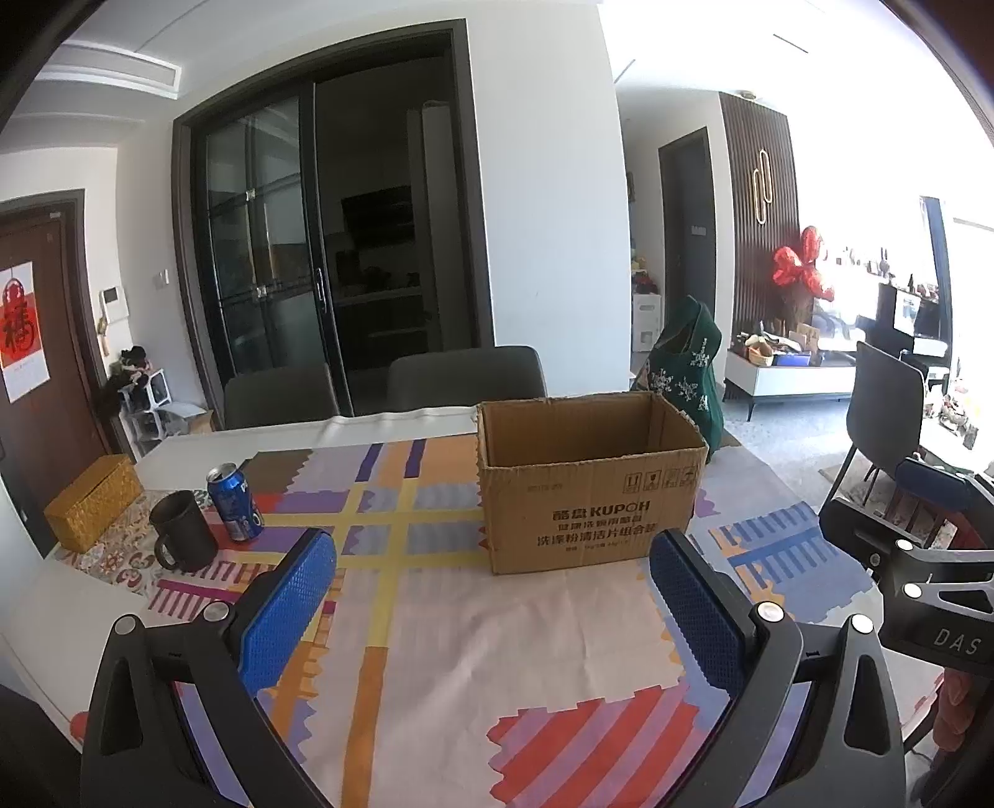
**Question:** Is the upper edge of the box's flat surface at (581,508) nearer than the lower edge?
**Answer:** yes

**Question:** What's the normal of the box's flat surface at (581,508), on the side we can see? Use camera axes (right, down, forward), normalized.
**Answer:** x=0.03, y=0.42, z=-0.91

